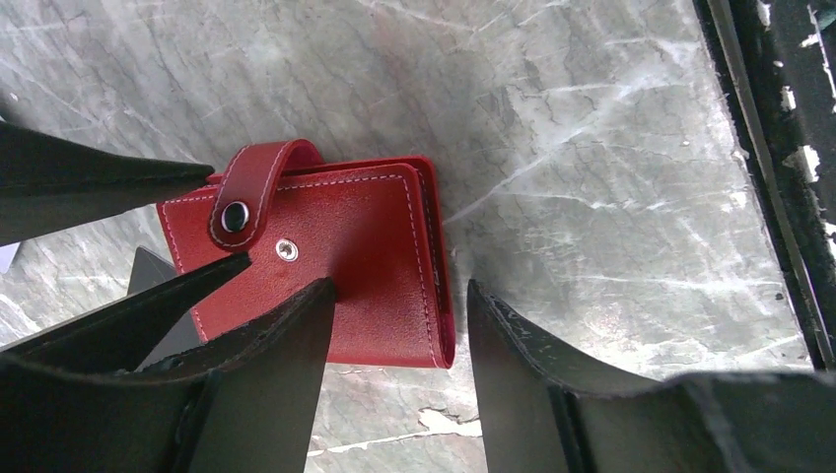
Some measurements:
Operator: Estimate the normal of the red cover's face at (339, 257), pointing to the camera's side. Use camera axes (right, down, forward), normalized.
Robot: [-0.28, 0.34, -0.90]
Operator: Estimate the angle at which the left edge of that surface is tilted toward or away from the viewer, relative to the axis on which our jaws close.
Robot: Away by 16 deg.
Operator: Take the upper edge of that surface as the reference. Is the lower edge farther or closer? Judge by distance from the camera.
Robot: Farther.
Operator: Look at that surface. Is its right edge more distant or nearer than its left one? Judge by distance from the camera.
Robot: Nearer.
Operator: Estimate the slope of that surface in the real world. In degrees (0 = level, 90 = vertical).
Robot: 2 deg.
